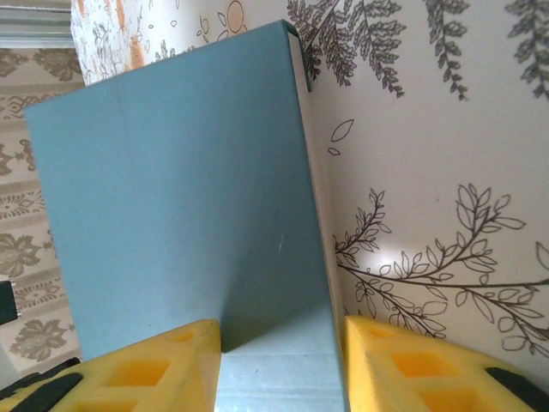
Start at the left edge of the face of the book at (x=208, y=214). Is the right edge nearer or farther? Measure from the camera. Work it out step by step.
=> Normal (right, down, forward): x=-0.35, y=0.18, z=-0.92
Result: Nearer
